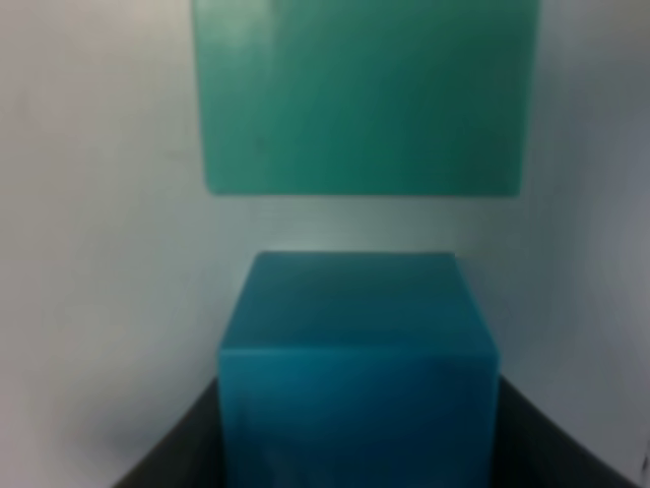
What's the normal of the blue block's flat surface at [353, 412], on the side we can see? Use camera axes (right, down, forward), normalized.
(-0.03, 0.31, -0.95)

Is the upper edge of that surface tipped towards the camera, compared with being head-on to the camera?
Yes.

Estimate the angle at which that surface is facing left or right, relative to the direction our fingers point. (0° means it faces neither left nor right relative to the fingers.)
3° left.

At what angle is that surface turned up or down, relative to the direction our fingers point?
5° up.

